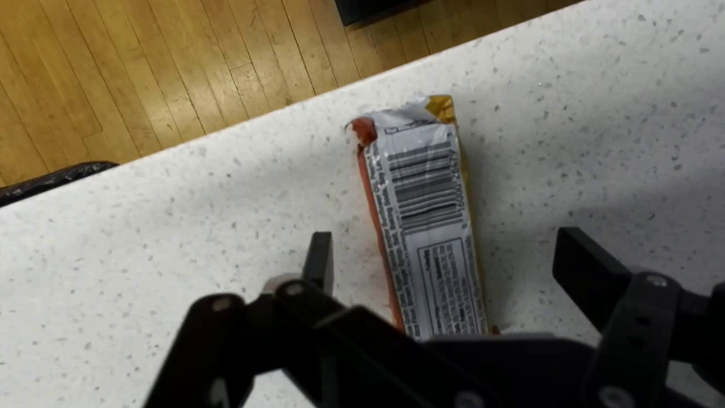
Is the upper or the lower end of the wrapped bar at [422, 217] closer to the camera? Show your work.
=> Ends: lower [438, 339]; upper [407, 100]
Axis, upper to lower (right, down, forward): x=0.16, y=0.96, z=0.23
Result: the upper end
